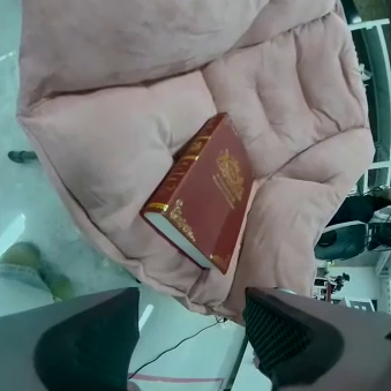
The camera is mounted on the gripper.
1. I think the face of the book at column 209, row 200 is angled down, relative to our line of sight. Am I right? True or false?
False.
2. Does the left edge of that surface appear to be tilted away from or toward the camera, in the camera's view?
Toward the camera.
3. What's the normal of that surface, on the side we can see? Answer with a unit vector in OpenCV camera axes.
(0.75, -0.12, -0.65)
